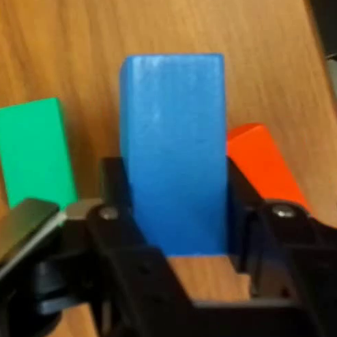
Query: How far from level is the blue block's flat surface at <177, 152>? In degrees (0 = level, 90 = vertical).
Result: 4°.
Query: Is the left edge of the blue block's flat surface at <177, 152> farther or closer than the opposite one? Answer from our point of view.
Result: Closer.
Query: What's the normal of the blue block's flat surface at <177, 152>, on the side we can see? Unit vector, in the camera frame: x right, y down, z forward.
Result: [0.15, 0.02, -0.99]
